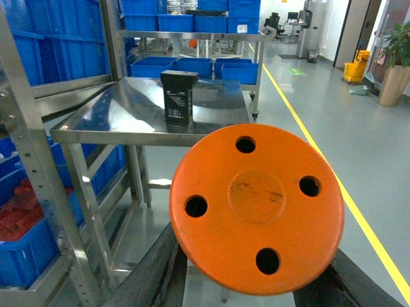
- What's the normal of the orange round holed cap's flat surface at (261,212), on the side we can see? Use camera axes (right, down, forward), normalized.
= x=-0.05, y=-0.17, z=-0.98
